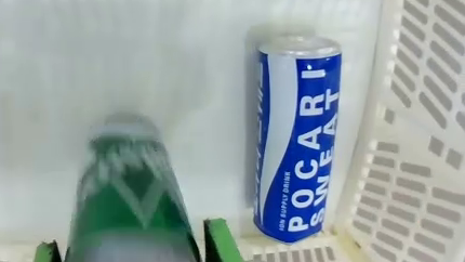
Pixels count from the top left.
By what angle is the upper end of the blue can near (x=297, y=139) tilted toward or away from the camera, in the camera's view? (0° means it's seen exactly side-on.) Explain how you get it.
Ends: upper (x=298, y=36); lower (x=287, y=242)
Axis, lower to upper (right, down, forward): x=-0.03, y=-0.90, z=-0.43
Result: toward by 29°
